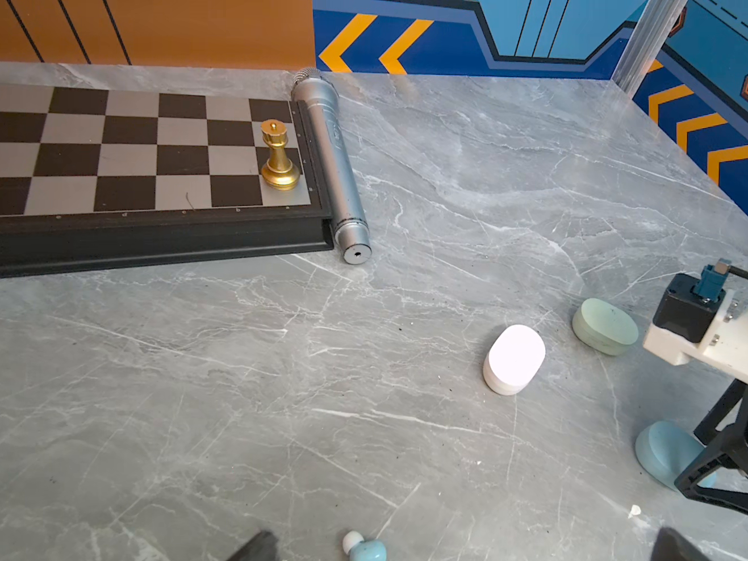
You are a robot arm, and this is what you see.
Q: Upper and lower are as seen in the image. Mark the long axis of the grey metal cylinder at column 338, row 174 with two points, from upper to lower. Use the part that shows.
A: column 314, row 67 and column 357, row 264
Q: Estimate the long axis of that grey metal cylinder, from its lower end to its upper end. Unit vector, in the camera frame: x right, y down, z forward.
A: x=-0.18, y=-0.81, z=0.56
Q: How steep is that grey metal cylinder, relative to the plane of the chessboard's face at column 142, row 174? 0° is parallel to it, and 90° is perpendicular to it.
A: 4 deg
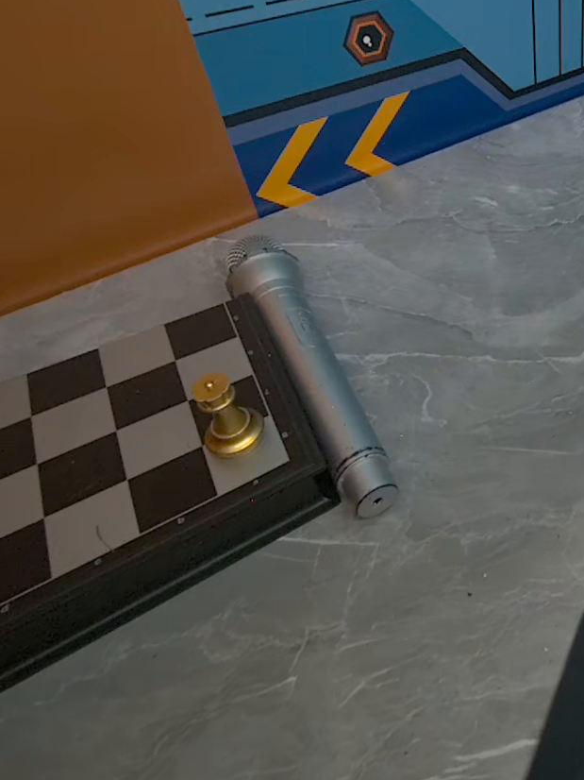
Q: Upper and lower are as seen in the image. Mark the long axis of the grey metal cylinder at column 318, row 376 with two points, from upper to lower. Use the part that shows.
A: column 252, row 235 and column 382, row 512
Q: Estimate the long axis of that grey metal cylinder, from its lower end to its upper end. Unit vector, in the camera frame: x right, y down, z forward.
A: x=-0.31, y=-0.70, z=0.64
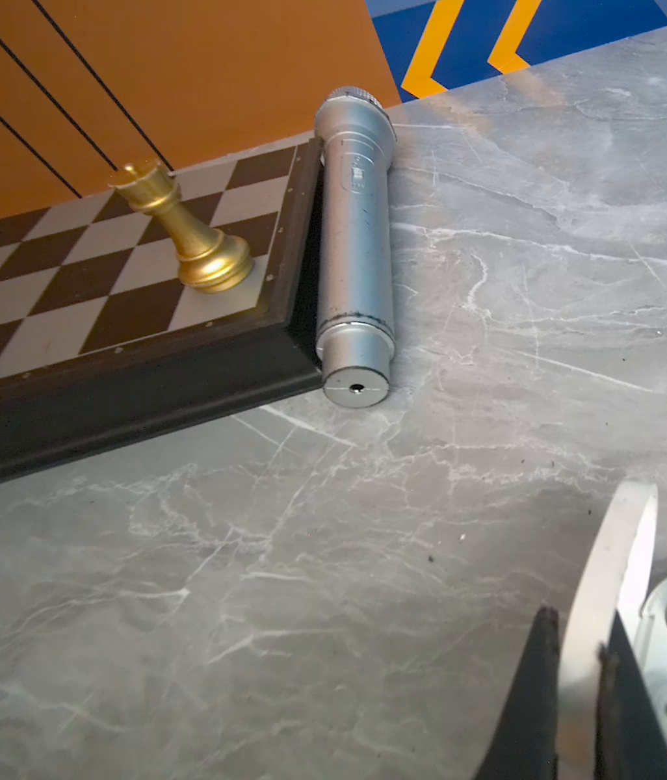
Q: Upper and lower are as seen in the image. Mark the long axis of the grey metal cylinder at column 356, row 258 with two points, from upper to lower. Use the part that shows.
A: column 349, row 86 and column 363, row 407
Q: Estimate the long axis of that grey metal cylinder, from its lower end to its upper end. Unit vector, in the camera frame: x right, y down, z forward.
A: x=0.00, y=-0.79, z=0.61
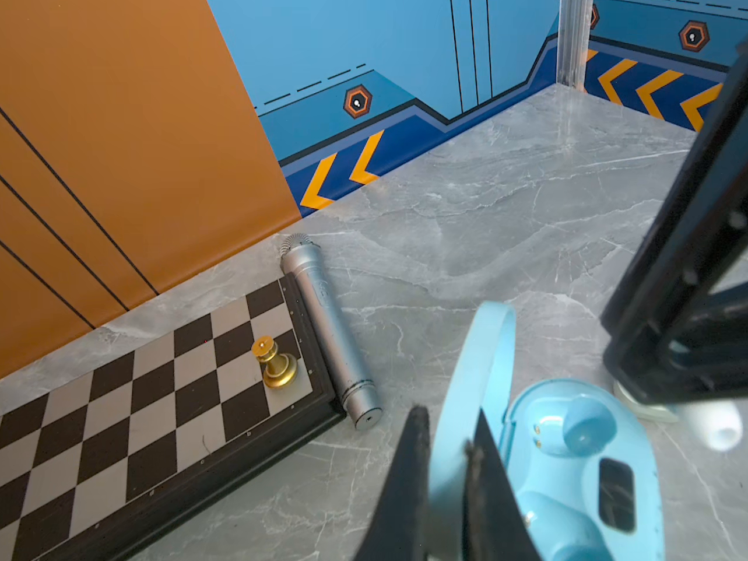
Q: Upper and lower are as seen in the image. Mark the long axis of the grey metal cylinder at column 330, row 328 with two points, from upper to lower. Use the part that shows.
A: column 293, row 234 and column 370, row 427
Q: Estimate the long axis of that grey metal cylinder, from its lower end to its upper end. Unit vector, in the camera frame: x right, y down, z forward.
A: x=-0.40, y=-0.68, z=0.62
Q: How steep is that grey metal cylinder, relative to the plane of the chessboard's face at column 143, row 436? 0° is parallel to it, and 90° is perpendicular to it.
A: 4 deg
